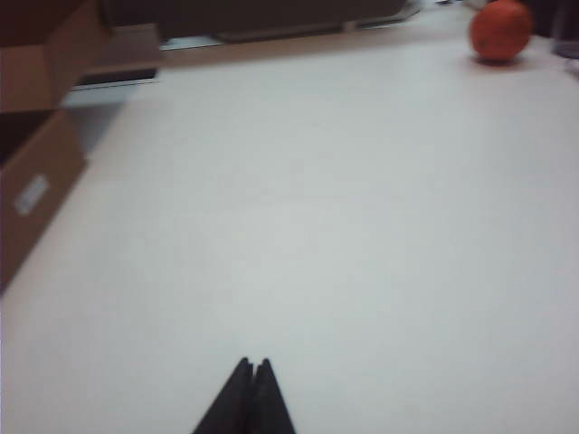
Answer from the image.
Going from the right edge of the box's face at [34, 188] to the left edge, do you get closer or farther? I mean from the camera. Closer.
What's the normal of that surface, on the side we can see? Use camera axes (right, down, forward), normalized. [1.00, -0.07, 0.00]
